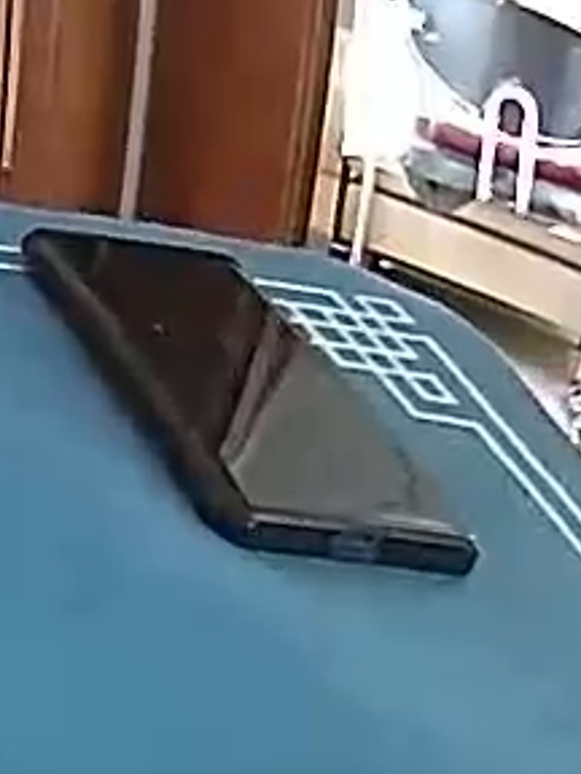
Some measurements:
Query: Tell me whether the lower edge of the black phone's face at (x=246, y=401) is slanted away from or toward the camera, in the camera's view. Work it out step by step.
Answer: Normal (right, down, forward): [0.30, -0.88, -0.36]
Result: Toward.
